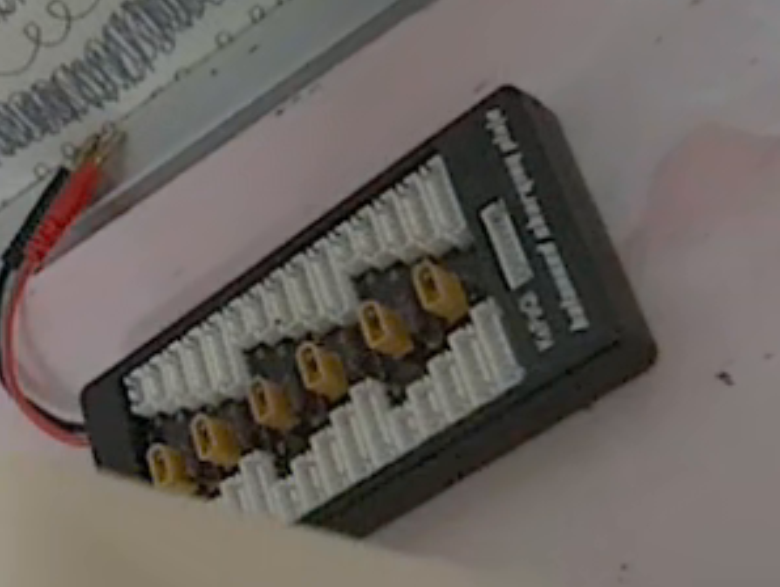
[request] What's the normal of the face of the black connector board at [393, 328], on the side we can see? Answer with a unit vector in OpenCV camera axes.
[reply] (-0.55, -0.21, -0.81)
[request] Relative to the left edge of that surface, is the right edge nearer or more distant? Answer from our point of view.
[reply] Nearer.
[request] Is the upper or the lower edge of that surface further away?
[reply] Upper.
